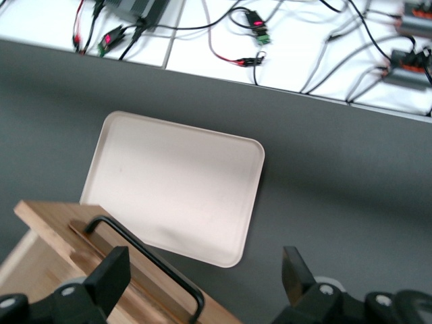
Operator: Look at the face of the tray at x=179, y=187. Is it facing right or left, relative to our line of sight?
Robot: left
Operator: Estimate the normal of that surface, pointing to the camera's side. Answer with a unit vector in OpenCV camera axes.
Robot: (-0.15, -0.15, -0.98)
